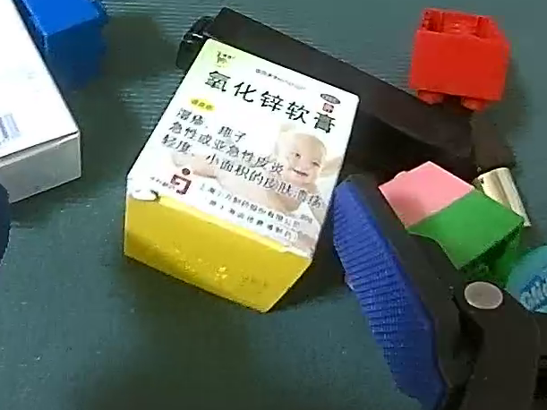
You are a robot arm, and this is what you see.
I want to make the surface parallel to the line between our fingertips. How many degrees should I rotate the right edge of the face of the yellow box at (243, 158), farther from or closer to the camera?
turn it closer to the camera by 5°
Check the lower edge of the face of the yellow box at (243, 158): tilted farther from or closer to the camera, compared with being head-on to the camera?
closer
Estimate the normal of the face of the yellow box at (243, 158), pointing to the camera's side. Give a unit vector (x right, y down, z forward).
(0.25, -0.43, -0.87)
